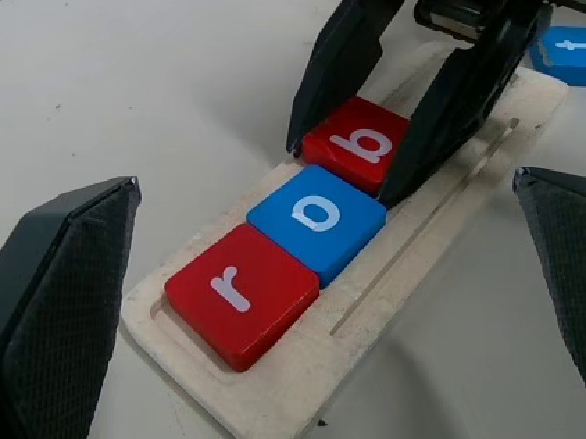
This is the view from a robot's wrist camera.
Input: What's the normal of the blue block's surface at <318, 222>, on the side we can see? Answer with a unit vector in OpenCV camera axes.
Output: (-0.04, -0.66, -0.75)
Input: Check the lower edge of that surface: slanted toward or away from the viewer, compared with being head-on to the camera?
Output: Toward.
